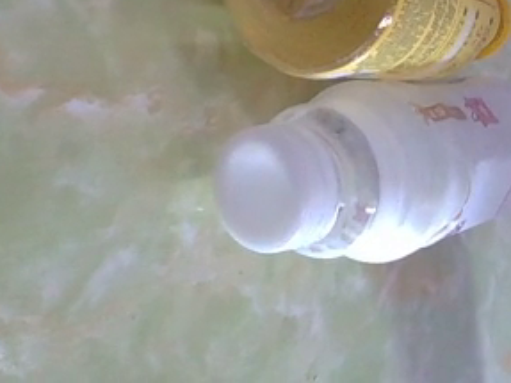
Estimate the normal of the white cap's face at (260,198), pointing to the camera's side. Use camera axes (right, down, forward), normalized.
[-0.57, 0.15, -0.81]
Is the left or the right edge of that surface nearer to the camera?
right
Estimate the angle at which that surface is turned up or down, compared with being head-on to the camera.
down by 11 deg
